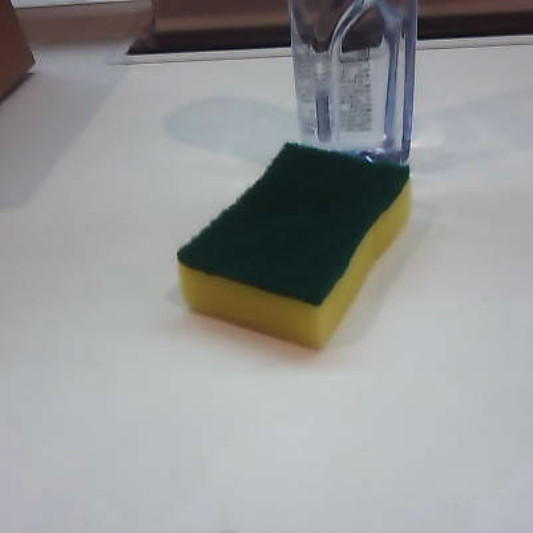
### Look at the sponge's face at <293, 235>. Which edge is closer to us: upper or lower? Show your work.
Normal (right, down, forward): [-0.09, -0.75, -0.65]
Result: lower

